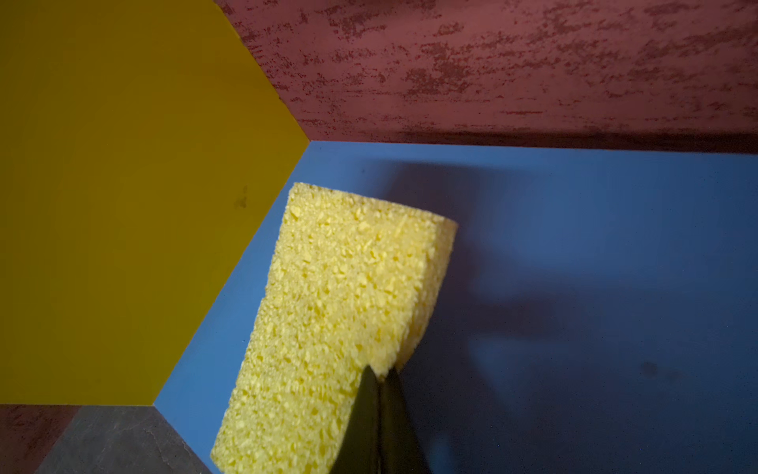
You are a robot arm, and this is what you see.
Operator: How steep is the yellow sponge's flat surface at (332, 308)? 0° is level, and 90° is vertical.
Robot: 28 deg
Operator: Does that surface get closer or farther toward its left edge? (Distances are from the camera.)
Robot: farther
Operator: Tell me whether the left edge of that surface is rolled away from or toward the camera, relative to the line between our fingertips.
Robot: away
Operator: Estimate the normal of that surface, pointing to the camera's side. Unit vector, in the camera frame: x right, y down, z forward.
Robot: (-0.55, -0.04, -0.84)
